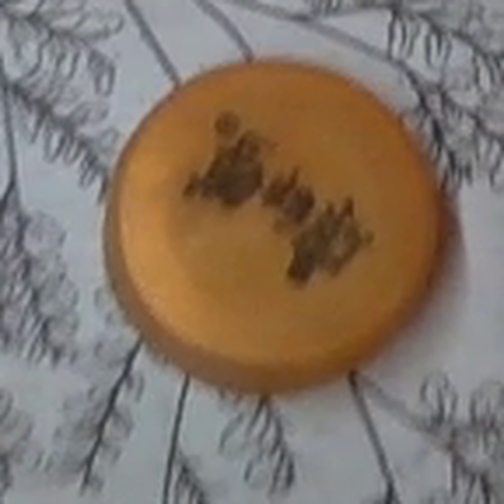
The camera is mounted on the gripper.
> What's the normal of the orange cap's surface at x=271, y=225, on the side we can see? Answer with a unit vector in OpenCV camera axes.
[0.02, -0.18, -0.98]
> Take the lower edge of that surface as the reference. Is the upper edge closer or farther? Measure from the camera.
Farther.
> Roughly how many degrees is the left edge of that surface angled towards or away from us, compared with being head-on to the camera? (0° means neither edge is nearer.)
2 degrees towards.
